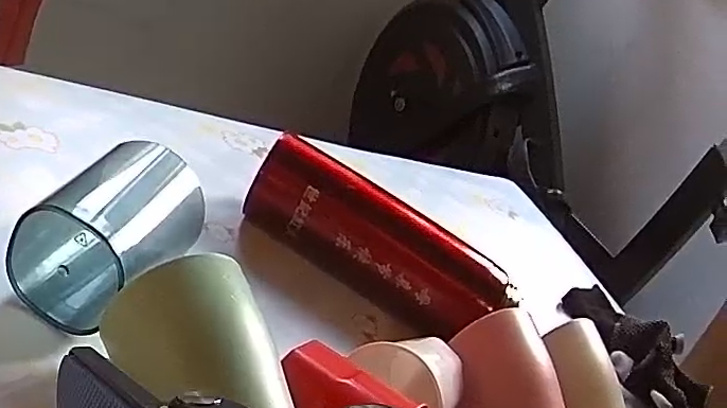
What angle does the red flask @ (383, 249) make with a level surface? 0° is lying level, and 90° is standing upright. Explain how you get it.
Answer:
Ends: left (257, 174); right (506, 328)
Axis, right to left (right, down, forward): x=-0.88, y=-0.48, z=0.03
Up: x=0.46, y=-0.80, z=-0.38
Result: 2°
